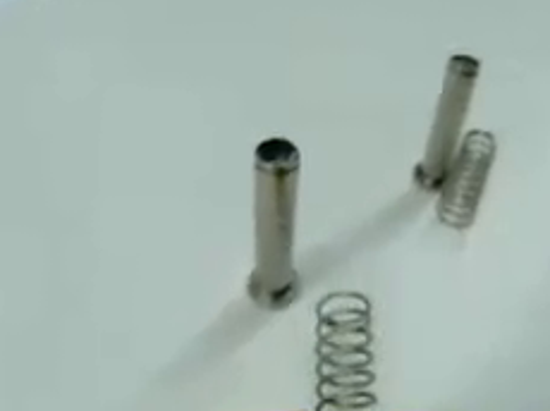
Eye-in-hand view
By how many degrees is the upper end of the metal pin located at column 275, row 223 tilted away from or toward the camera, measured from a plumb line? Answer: 0 degrees
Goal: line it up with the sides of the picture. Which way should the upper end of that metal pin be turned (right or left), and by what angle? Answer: Turn it 2 degrees left
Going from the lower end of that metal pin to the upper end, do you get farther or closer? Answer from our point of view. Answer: Closer
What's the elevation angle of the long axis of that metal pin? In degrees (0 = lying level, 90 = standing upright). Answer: 90 degrees
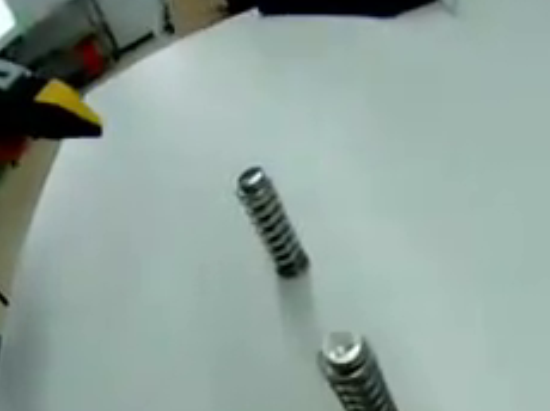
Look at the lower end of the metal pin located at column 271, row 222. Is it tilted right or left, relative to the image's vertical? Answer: Right
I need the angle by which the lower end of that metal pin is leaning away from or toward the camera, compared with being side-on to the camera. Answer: 37 degrees away
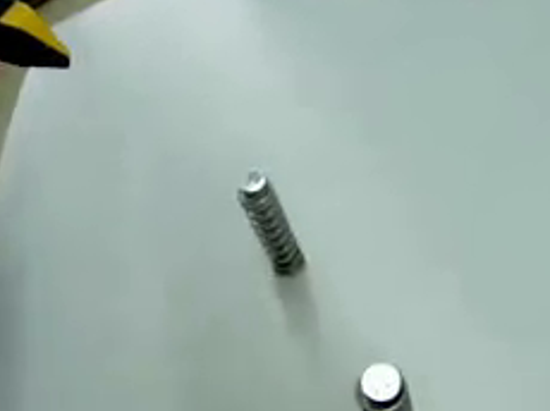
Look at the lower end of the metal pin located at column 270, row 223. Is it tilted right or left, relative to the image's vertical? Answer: Right
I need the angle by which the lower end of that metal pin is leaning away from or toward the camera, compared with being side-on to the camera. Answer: 46 degrees away
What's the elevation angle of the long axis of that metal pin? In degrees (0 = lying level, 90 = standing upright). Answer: 89 degrees
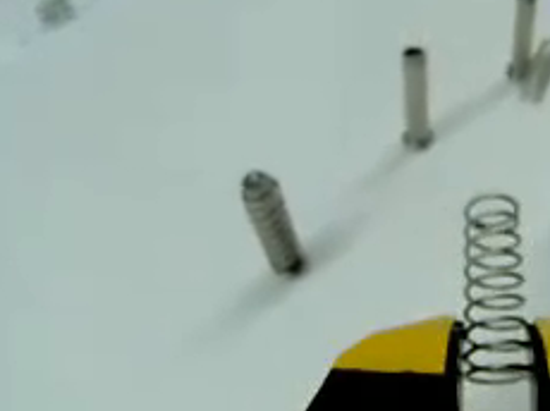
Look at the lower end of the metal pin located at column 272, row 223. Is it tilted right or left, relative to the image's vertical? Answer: Right
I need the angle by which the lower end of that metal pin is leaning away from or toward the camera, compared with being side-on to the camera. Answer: 50 degrees away
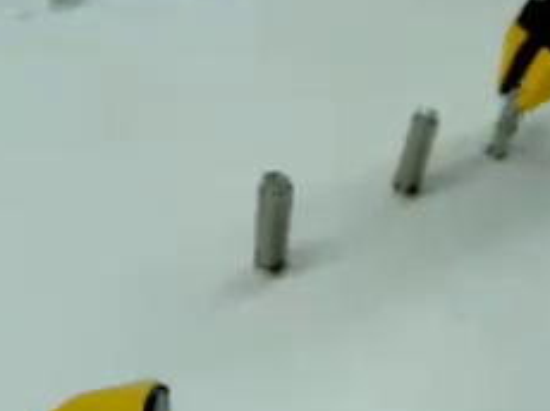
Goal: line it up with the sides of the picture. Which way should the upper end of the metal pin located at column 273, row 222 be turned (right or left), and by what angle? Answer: Turn it 5 degrees left
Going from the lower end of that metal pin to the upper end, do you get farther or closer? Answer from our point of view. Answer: Closer
